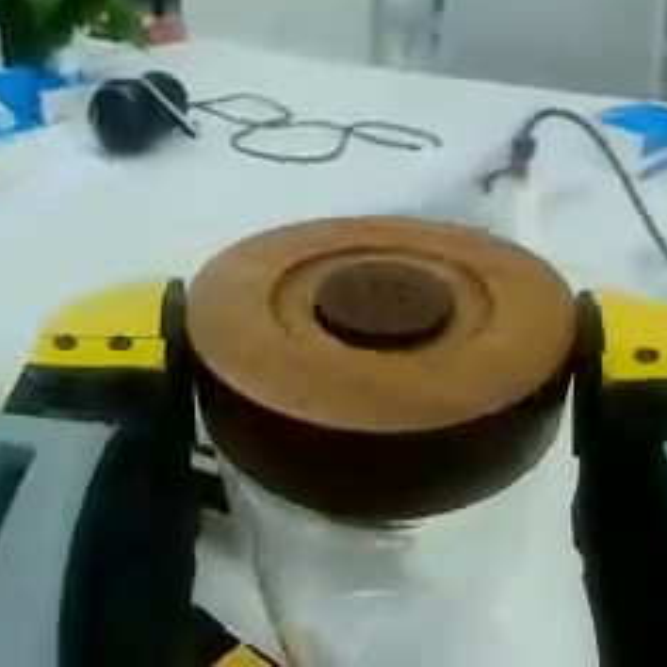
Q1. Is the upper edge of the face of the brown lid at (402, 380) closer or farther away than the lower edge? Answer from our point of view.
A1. farther away

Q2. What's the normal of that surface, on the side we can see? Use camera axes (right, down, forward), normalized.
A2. (-0.02, -0.74, -0.68)

